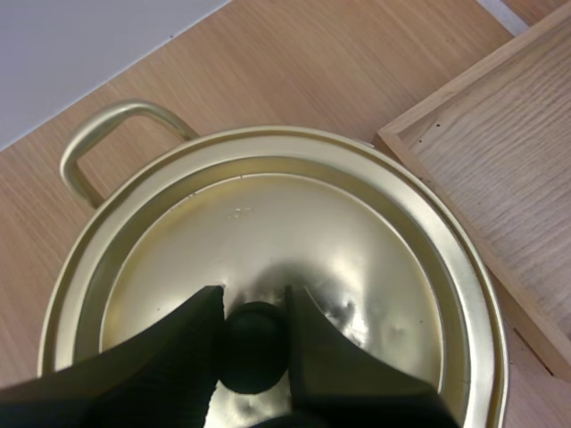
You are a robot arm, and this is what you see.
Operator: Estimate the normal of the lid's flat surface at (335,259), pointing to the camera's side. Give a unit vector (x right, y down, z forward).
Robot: [-0.13, -0.19, -0.97]
